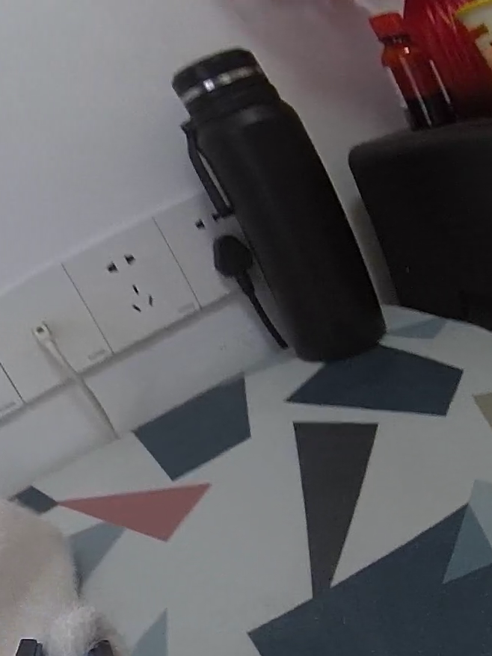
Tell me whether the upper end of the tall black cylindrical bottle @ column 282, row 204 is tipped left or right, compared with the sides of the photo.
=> left
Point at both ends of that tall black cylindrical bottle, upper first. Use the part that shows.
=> column 195, row 62 and column 350, row 355
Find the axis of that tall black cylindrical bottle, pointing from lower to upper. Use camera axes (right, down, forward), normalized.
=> x=-0.42, y=-0.88, z=-0.25
